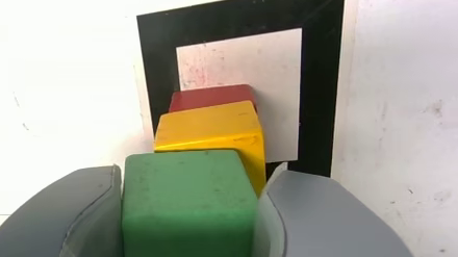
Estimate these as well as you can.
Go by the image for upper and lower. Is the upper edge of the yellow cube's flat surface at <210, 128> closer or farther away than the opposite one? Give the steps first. Normal (right, down, forward): x=-0.03, y=-0.93, z=-0.35
Result: Farther away
